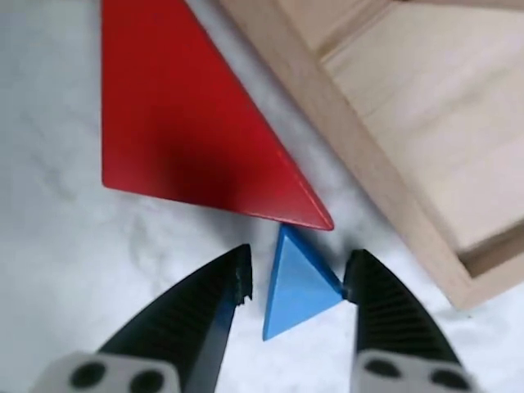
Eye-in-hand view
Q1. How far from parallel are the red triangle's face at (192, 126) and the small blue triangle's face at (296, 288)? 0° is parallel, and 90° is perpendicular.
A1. 1 degree

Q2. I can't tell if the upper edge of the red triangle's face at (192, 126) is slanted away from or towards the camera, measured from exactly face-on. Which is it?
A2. towards the camera

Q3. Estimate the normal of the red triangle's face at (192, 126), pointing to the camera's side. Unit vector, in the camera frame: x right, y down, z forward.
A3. [-0.07, 0.44, -0.90]

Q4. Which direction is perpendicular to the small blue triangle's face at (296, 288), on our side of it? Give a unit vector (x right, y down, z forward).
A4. [-0.05, 0.44, -0.90]

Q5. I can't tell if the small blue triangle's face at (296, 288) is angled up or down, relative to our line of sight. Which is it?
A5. down

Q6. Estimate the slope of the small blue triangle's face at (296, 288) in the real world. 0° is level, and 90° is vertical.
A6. 2 degrees

